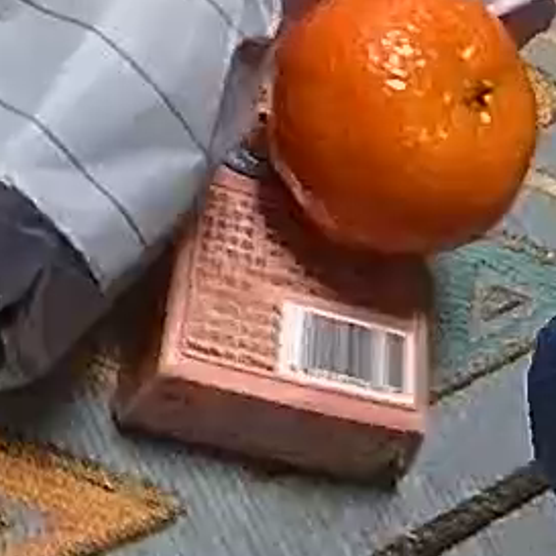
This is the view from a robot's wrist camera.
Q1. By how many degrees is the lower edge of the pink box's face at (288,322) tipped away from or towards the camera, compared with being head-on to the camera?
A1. Towards by 27°

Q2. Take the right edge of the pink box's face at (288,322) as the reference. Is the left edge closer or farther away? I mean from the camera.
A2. Closer

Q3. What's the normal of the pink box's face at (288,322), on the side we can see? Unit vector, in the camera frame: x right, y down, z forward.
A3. (0.41, -0.45, -0.79)

